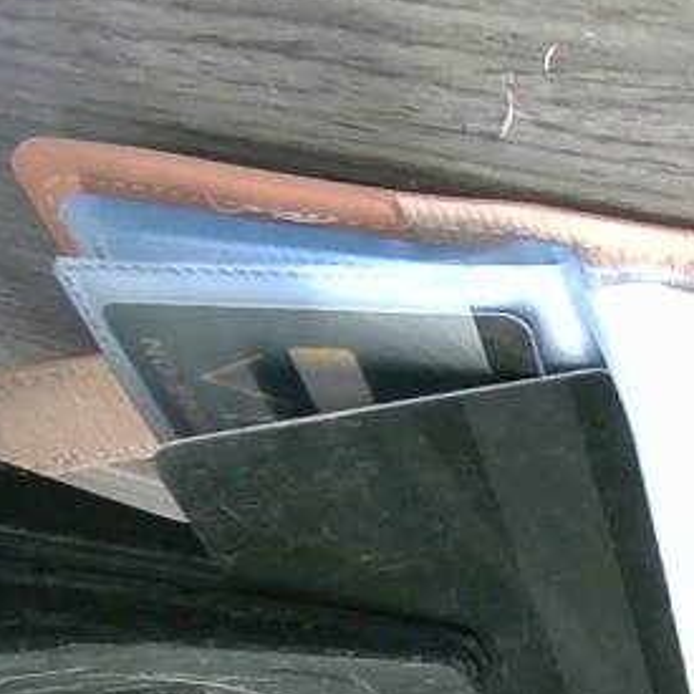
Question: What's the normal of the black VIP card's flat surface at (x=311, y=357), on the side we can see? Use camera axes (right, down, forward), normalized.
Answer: (-0.50, 0.45, -0.74)

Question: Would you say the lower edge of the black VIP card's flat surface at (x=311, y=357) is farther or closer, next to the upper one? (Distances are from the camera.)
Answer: Farther.

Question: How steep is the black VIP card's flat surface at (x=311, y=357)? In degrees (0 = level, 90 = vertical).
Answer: 15°.

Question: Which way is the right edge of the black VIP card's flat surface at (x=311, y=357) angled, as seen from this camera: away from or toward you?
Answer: Toward me.

